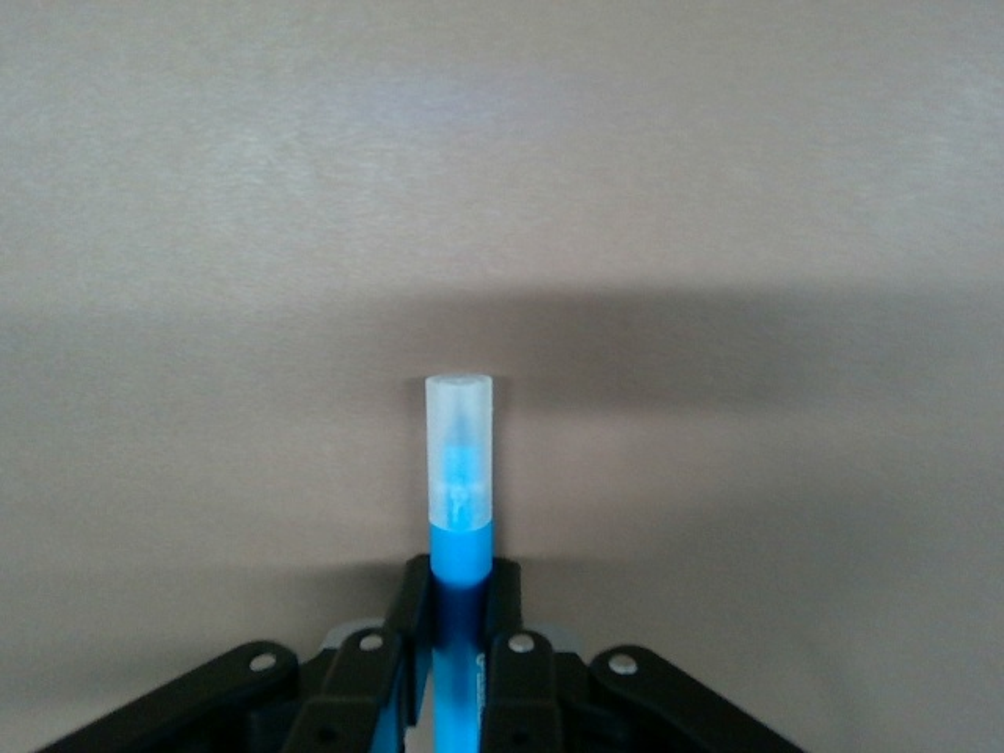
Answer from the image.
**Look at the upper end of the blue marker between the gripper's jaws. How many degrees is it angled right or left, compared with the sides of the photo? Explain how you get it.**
Ends: upper (x=464, y=375); lower (x=455, y=752)
Result: Right by 1°.

